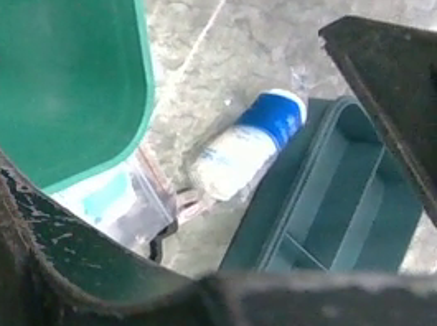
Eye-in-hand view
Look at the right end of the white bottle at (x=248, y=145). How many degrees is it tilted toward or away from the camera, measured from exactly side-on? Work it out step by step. Ends: right (x=298, y=96); left (x=200, y=191)
Axis, left to right (right, down, forward): [0.61, -0.63, 0.48]
Result: 31 degrees away.
